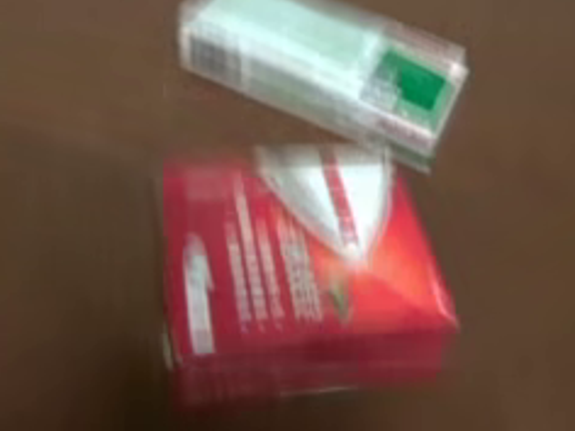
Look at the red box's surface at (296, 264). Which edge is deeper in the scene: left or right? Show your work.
Normal (right, down, forward): [0.14, -0.62, -0.78]
Result: right

